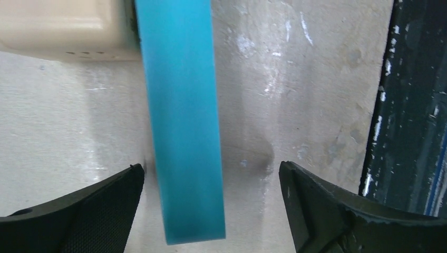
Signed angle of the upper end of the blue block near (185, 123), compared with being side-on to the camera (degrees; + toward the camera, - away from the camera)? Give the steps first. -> Ends: upper (172, 0); lower (198, 243)
Axis, lower to upper (right, down, forward): x=-0.07, y=-0.98, z=-0.19
Result: 12
